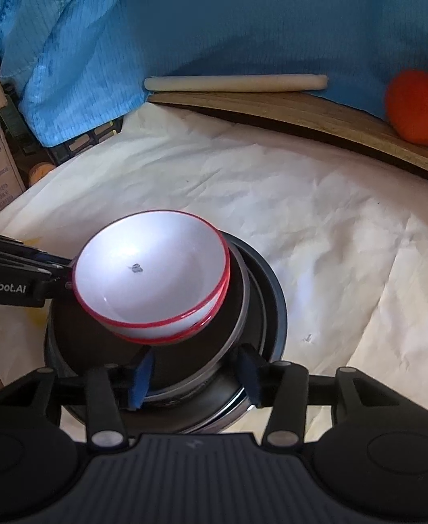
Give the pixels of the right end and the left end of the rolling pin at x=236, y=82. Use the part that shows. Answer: x=327, y=88 and x=144, y=88
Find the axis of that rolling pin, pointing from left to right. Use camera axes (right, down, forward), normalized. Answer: [0.91, 0.22, -0.36]
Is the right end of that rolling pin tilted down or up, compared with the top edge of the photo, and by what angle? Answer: 0°.
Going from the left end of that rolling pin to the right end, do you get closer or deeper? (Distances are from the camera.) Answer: Closer.
